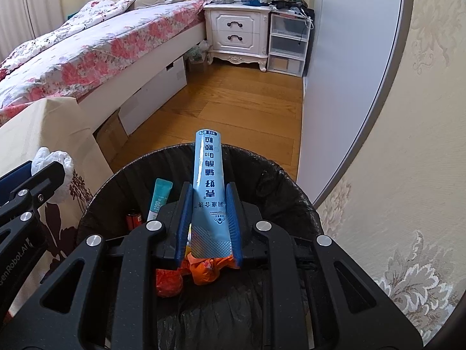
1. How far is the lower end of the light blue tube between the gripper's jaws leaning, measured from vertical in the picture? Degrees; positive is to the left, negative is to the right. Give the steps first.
Ends: lower 212,258; upper 206,129
Result: -3
